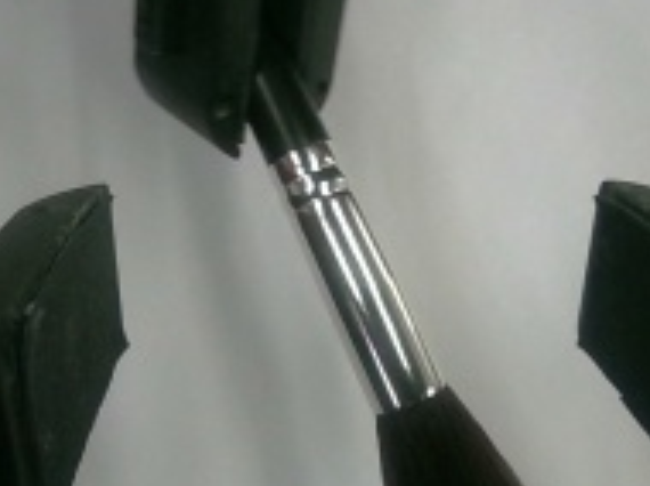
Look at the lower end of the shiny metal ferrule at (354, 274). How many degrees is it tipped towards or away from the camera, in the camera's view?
towards by 1 deg

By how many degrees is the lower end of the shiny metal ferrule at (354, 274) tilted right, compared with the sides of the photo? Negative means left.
25

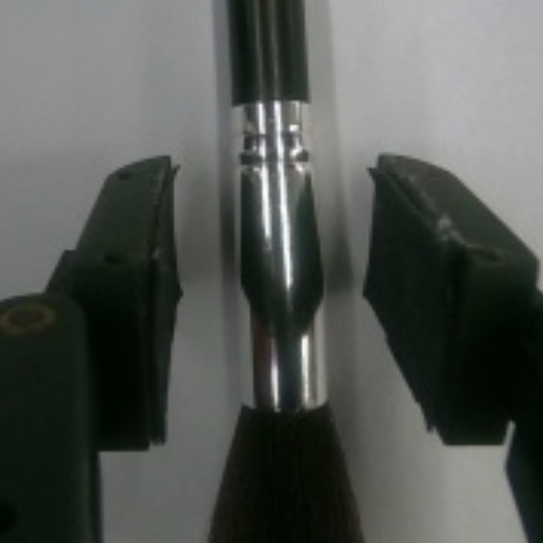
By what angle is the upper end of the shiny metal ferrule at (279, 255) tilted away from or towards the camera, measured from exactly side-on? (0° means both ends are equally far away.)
towards by 1 deg

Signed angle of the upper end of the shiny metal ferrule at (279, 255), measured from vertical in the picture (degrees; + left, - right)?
5

